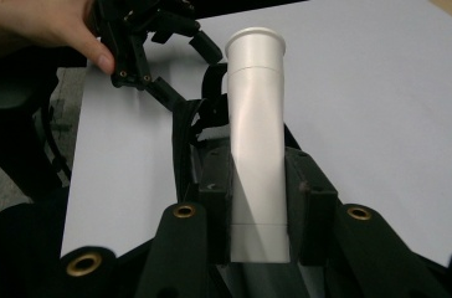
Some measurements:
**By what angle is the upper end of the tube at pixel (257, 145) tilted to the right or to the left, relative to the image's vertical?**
2° left

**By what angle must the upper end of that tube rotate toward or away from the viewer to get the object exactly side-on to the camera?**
Turn it 18° toward the viewer

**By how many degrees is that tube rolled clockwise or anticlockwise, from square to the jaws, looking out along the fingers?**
1° anticlockwise

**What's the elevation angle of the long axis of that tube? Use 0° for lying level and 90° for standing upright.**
22°

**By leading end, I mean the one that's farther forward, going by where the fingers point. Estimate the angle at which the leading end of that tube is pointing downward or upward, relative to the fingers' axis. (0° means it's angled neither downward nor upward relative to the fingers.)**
57° up

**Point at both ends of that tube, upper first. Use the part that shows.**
(252, 27) and (262, 262)

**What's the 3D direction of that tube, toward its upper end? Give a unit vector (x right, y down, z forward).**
(-0.01, -0.97, 0.26)

